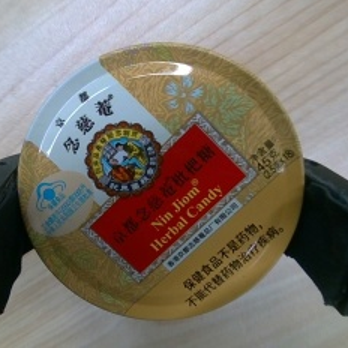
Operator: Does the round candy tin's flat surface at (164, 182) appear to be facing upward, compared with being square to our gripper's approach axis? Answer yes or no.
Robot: yes
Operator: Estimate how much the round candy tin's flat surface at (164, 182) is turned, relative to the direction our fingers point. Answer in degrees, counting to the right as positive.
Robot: -2
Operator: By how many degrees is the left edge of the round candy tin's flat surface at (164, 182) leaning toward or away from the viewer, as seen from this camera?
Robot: 6° toward
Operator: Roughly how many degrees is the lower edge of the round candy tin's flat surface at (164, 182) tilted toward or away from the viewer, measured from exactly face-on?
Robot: 12° away
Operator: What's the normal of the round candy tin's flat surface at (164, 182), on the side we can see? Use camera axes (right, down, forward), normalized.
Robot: [0.13, 0.18, -0.97]
